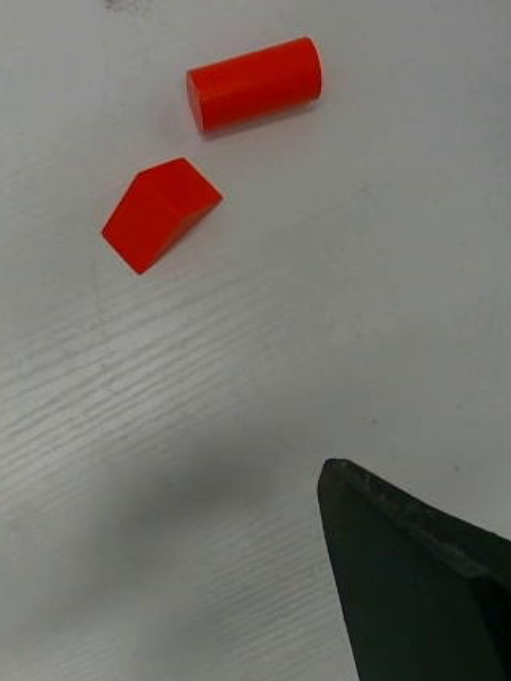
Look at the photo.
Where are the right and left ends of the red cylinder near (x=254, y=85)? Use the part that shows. (x=320, y=65) and (x=190, y=103)
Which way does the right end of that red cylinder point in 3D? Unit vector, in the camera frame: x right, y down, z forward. (0.94, -0.29, 0.19)
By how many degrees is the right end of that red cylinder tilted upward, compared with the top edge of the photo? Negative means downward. 16
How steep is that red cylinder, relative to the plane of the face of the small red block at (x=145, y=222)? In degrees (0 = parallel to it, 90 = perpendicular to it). 41 degrees
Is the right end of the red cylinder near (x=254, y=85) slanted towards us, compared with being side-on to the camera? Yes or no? no
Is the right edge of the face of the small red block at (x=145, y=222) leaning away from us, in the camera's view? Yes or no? no
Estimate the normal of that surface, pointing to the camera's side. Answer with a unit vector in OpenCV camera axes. (-0.42, 0.39, -0.82)
